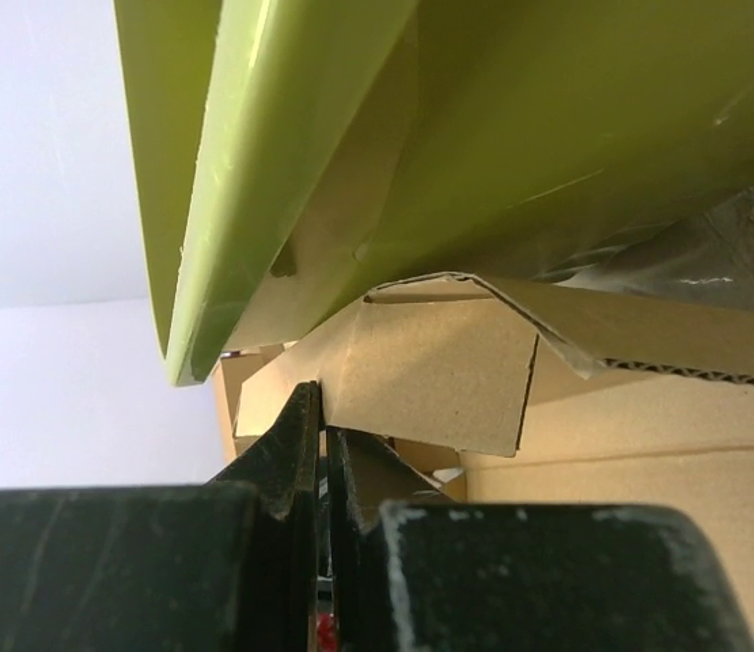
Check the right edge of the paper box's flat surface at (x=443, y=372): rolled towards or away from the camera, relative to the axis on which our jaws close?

towards the camera

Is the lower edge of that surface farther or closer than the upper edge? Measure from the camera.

closer

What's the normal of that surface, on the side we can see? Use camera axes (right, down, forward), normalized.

[-0.20, -0.32, -0.93]

